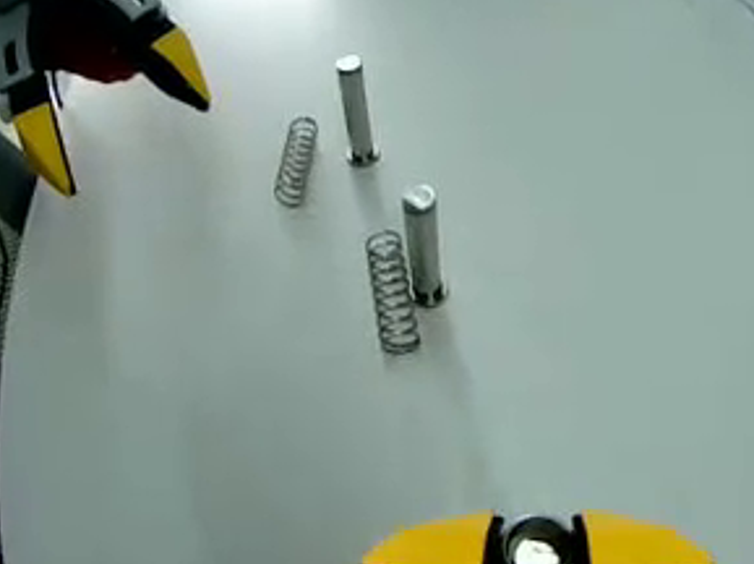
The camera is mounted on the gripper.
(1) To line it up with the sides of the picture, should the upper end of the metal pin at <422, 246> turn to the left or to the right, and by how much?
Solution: turn it 7 degrees right
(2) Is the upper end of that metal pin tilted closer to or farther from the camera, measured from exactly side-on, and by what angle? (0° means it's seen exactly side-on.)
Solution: 52 degrees closer
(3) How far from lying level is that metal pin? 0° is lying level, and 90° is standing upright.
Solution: 90 degrees
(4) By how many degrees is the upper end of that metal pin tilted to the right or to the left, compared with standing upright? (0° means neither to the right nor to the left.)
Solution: 0 degrees
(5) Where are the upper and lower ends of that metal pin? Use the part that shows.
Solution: <416, 186> and <430, 306>
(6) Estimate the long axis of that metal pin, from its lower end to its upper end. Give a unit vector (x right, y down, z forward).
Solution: (-0.15, -0.57, -0.81)
